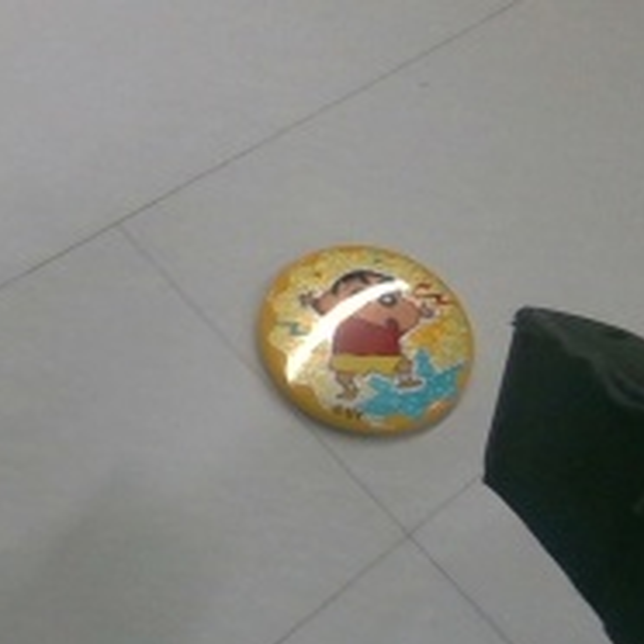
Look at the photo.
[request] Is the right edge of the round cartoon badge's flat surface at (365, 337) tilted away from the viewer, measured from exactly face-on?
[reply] yep
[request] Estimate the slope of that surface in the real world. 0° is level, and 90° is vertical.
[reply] 4°
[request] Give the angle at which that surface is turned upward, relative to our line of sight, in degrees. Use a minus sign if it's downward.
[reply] 31
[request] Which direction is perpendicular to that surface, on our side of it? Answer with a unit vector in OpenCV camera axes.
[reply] [0.20, -0.52, -0.83]
